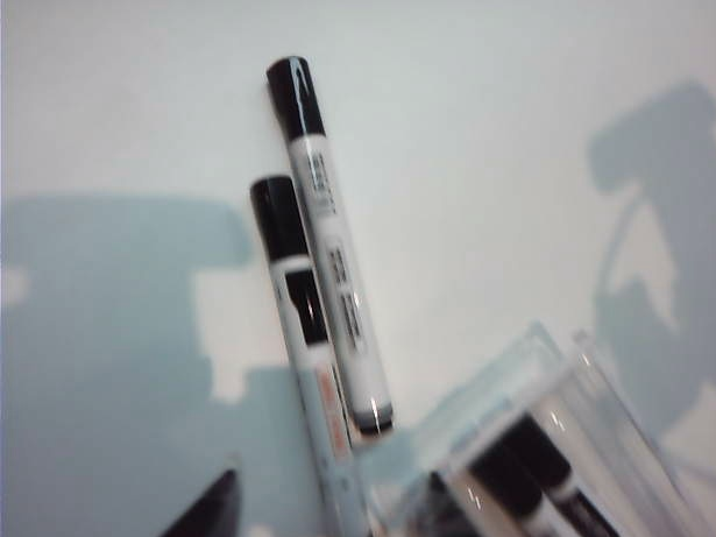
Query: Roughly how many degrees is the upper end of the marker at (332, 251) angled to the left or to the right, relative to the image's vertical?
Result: left by 13 deg
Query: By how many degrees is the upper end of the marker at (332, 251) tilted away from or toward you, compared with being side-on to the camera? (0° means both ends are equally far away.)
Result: away by 8 deg
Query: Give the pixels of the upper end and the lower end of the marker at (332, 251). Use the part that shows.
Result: (286, 57) and (375, 434)
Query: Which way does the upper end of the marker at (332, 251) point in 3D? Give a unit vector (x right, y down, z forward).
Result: [-0.23, -0.97, 0.08]
